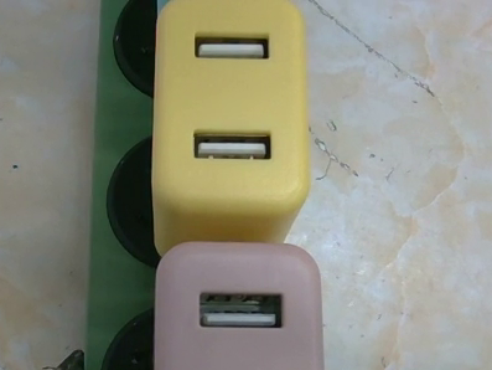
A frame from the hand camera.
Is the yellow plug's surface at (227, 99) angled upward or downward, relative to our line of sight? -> Upward
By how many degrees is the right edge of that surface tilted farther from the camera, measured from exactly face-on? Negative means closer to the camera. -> 6
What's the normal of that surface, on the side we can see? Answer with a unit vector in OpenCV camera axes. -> [0.13, -0.37, -0.92]
